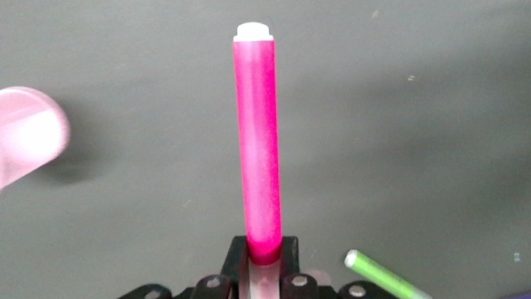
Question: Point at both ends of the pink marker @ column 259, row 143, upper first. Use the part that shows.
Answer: column 252, row 22 and column 266, row 264

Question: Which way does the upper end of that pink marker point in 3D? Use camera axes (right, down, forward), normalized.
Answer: [-0.05, -0.96, -0.29]

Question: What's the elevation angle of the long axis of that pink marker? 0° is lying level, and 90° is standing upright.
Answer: 2 degrees.

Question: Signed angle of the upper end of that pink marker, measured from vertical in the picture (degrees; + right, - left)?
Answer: -3

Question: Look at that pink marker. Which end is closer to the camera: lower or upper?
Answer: The upper end.

